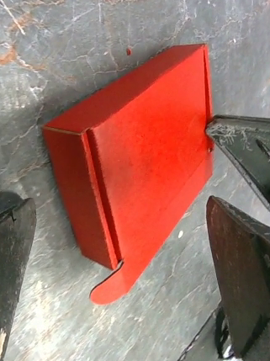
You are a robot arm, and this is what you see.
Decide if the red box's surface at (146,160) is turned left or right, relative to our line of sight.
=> Right
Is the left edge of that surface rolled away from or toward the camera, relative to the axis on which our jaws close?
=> Toward
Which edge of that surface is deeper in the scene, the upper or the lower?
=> Lower
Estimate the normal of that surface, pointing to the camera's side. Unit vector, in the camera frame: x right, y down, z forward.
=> [0.84, 0.20, -0.51]
